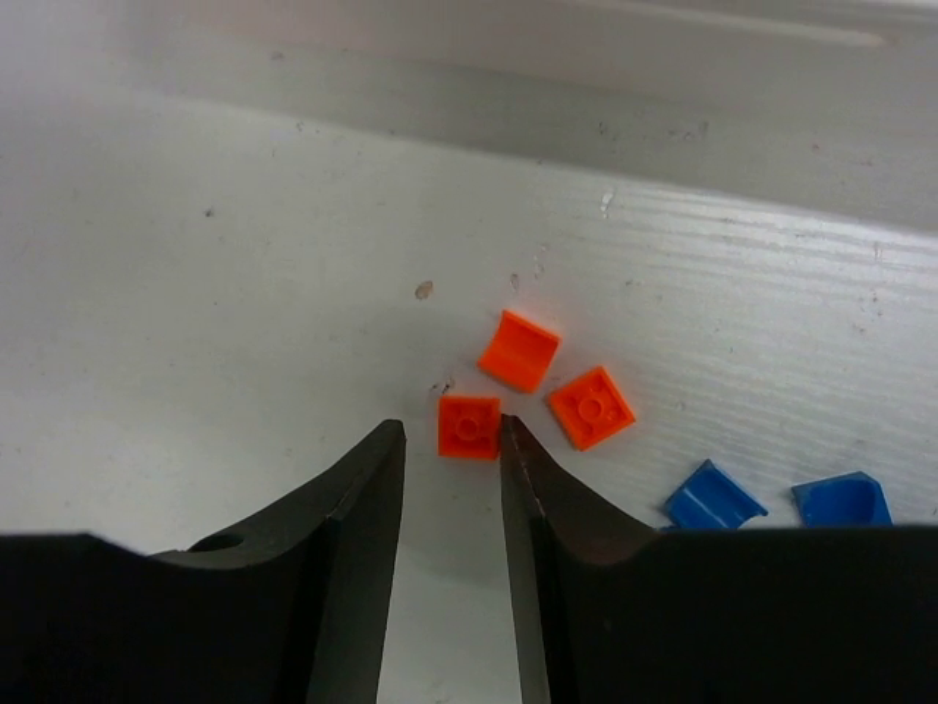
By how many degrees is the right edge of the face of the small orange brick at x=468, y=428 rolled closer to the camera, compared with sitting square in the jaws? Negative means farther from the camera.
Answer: 12
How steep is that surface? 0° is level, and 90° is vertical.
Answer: 2°
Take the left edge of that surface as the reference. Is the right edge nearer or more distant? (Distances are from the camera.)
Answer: nearer
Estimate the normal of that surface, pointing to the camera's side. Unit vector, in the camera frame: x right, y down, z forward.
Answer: (-0.22, 0.04, -0.97)
